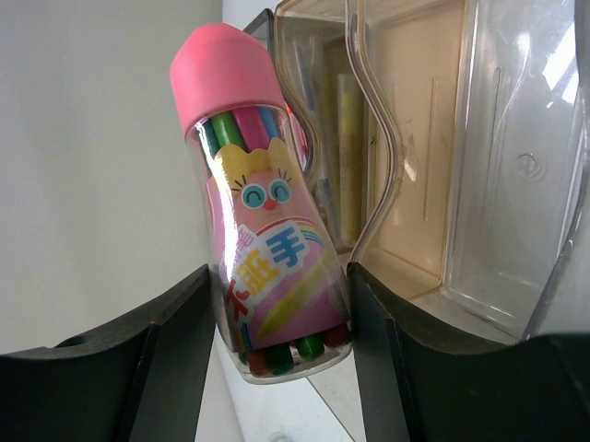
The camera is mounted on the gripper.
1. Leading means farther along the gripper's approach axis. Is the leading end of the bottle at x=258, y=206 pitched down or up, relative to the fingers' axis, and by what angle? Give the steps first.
Ends: upper x=210, y=24; lower x=303, y=376
Axis, lower to upper (right, down, forward): [-0.27, -0.94, 0.21]
Fingers: [0.00, -0.76, 0.65]
Result: 28° up
